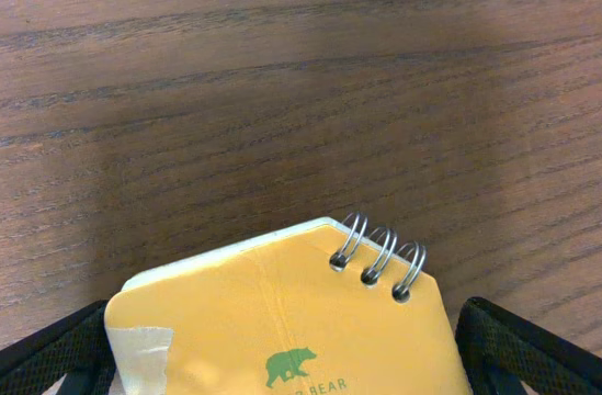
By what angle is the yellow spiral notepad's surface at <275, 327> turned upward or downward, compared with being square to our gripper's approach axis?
up by 30°
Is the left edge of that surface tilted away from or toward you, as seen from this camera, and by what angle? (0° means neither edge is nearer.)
toward by 2°
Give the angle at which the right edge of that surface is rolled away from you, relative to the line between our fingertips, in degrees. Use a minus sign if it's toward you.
4
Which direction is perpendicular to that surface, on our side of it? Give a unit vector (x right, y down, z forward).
x=0.10, y=-0.10, z=-0.99
